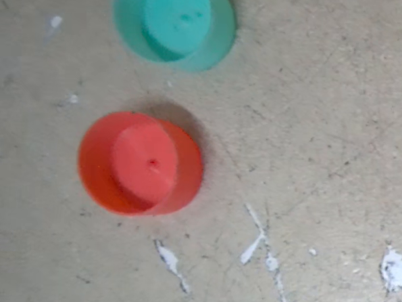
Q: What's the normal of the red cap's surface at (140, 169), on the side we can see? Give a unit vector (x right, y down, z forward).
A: [-0.65, -0.02, -0.76]
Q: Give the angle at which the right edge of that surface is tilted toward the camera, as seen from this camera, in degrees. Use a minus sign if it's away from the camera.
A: 44
